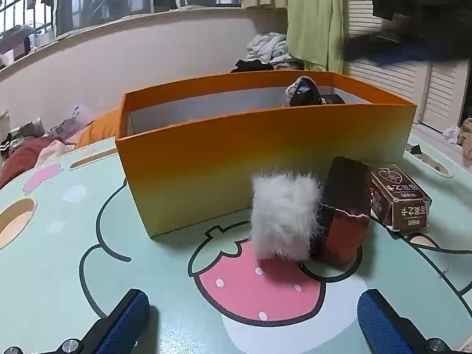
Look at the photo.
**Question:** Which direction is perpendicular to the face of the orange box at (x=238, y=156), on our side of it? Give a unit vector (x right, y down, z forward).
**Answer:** x=0.37, y=0.52, z=-0.77

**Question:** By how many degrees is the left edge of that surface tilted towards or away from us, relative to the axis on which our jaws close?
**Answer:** towards us by 24 degrees

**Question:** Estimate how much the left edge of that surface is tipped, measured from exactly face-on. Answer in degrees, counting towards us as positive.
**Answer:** 25

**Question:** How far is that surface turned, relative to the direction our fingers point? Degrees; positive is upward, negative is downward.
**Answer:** -29

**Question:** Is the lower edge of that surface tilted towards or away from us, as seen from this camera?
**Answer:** away from us

